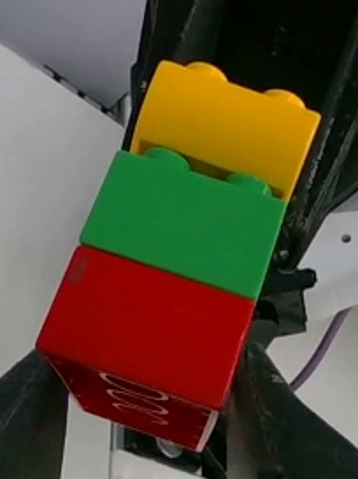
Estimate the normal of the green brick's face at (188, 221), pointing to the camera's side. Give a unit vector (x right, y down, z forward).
(0.02, -0.42, -0.91)
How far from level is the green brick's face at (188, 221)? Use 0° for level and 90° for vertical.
45 degrees
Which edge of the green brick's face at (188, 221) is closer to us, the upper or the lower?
Lower
